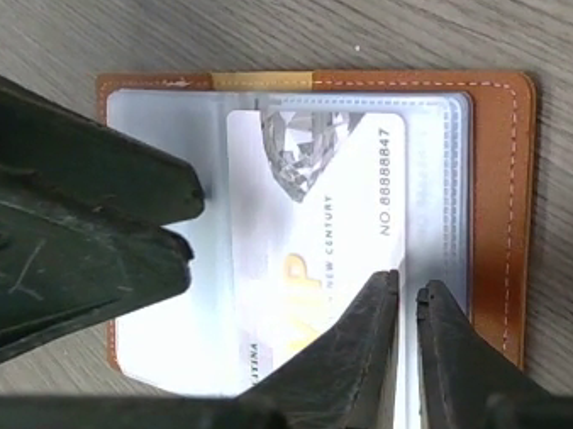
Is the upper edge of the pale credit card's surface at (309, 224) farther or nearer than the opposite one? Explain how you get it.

Normal (right, down, forward): [-0.70, 0.13, -0.71]
Result: nearer

